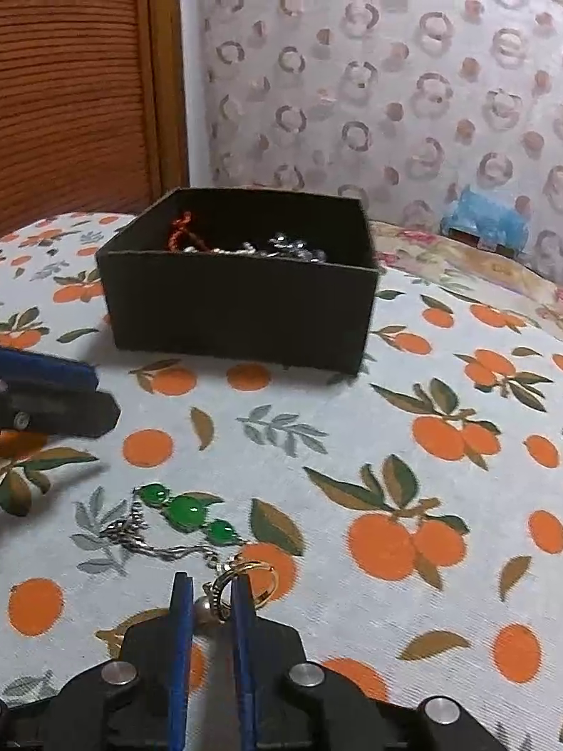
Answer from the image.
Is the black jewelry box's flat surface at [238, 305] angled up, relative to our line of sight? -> no
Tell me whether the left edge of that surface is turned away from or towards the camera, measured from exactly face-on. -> away
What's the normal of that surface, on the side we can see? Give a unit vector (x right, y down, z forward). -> x=-0.12, y=0.62, z=-0.77
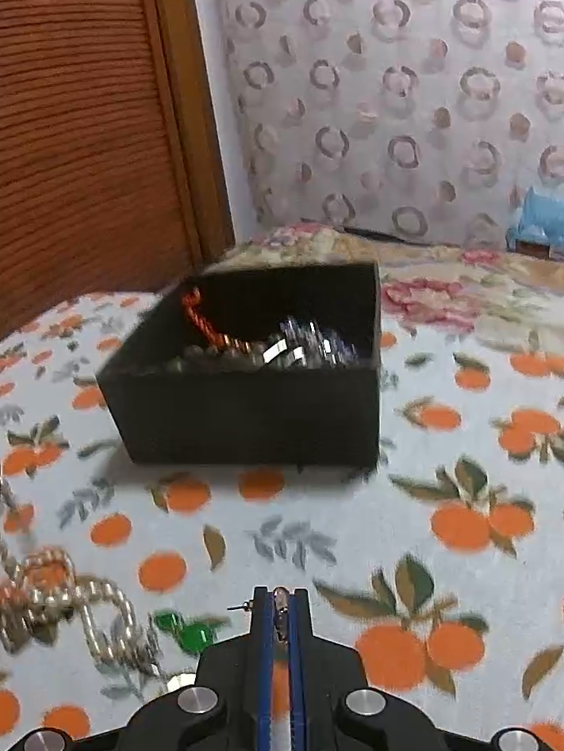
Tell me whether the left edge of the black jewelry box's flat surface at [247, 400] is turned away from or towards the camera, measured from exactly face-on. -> away
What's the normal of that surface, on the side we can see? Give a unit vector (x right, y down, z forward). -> x=-0.17, y=0.55, z=-0.82
